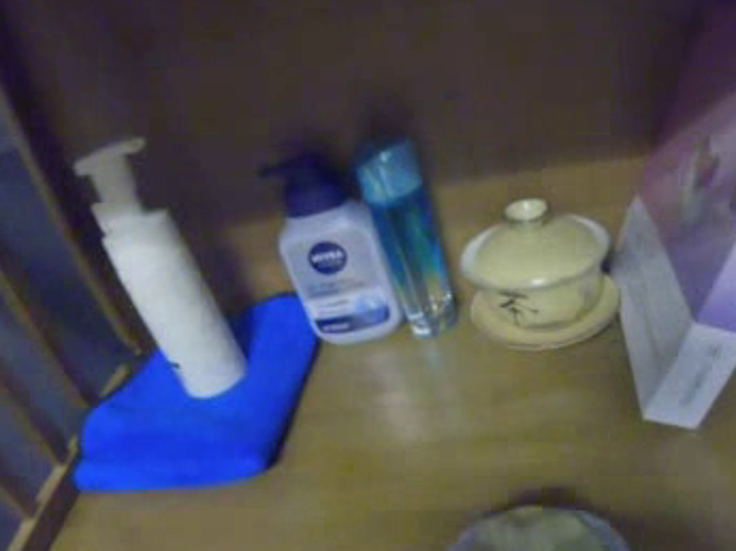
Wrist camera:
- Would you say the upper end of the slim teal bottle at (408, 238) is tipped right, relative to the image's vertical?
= no
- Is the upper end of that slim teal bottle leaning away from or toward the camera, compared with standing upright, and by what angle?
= toward by 1 degree
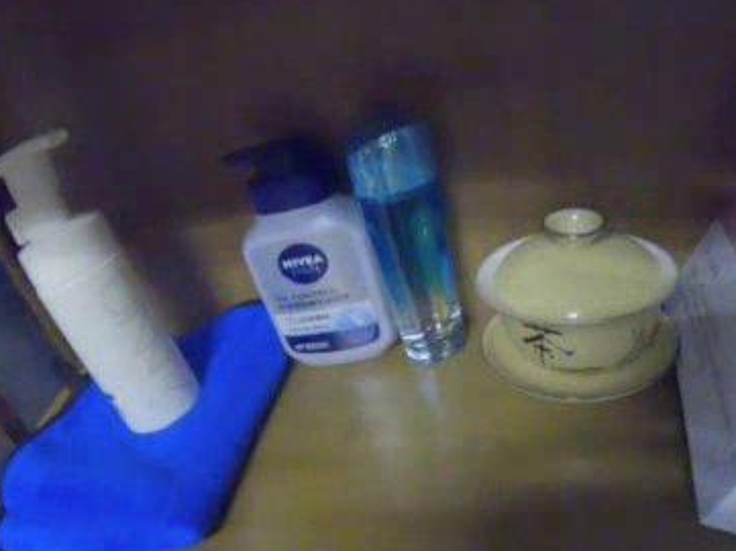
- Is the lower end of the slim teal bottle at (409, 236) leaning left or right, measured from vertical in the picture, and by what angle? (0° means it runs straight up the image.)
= right by 13 degrees
